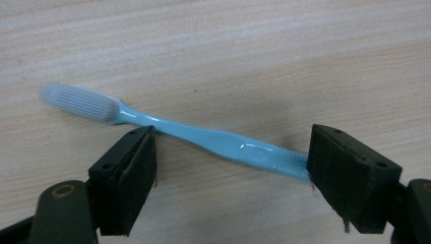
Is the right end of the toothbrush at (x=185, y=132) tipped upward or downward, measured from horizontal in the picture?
down
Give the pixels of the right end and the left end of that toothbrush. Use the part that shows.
(x=311, y=169) and (x=41, y=89)
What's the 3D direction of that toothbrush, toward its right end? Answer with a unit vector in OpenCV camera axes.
[0.95, 0.29, 0.13]
